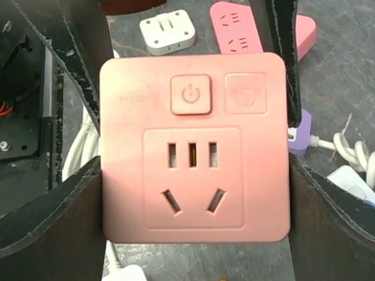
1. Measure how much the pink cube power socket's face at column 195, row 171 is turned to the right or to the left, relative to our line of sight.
Left by 4°.
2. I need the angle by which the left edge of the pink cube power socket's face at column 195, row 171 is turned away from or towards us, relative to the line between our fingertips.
Away by 2°.
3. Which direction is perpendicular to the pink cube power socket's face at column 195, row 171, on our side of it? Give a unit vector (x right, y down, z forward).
[-0.08, -0.02, -1.00]
